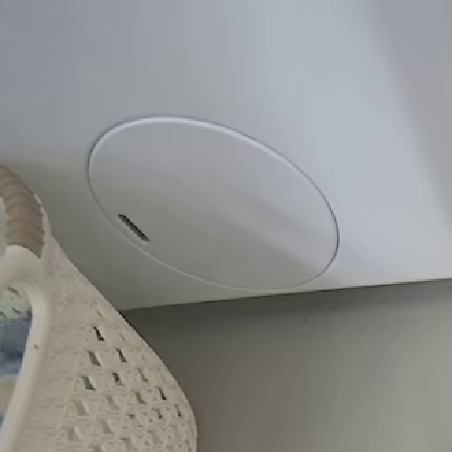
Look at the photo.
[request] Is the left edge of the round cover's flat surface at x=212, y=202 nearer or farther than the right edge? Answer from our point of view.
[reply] Farther
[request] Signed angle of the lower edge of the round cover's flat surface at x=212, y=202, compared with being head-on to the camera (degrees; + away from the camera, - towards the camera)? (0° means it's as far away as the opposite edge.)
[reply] 50
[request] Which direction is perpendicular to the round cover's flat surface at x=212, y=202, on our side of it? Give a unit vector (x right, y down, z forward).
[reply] x=-0.21, y=0.77, z=-0.61
